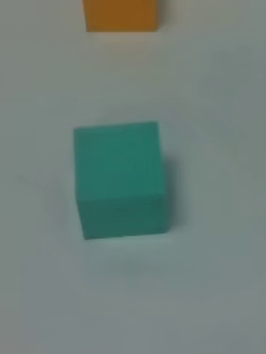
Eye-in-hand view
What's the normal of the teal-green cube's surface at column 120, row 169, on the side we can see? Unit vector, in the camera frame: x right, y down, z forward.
x=-0.02, y=-0.49, z=-0.87
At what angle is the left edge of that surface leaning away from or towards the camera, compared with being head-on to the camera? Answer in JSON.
{"direction": "away", "degrees": 2}
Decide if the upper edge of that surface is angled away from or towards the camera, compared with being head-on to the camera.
Away
